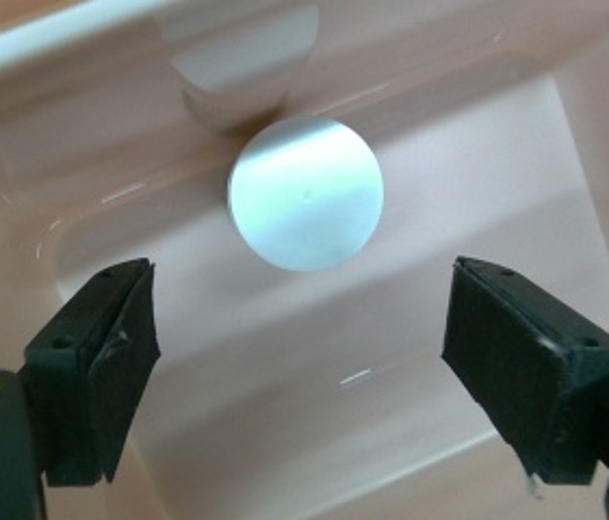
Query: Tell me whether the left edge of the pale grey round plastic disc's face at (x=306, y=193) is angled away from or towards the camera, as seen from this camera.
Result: Towards
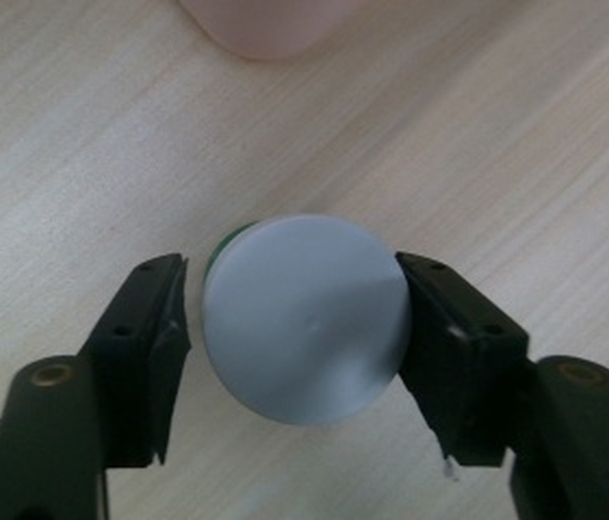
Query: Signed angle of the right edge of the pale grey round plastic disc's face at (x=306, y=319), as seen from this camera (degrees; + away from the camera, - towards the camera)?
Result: 11
